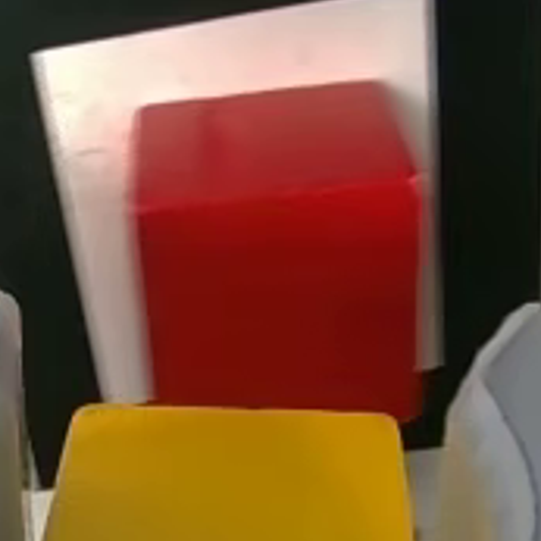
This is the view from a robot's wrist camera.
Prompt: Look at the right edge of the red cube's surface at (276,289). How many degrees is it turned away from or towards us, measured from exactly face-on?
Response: away by 5 degrees

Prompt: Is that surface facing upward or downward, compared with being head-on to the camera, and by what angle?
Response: down by 27 degrees

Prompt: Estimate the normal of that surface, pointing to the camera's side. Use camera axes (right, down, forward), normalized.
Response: [0.07, 0.45, -0.89]

